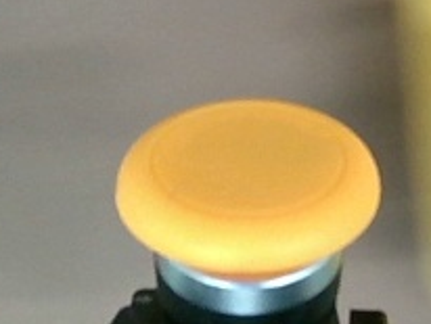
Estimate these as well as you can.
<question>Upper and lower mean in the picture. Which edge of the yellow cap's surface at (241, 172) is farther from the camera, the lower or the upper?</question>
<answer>the upper edge</answer>
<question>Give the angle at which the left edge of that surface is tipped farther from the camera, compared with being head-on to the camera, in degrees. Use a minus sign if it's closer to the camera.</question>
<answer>6</answer>
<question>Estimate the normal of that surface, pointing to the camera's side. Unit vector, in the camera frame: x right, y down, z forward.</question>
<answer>x=-0.09, y=-0.73, z=-0.68</answer>
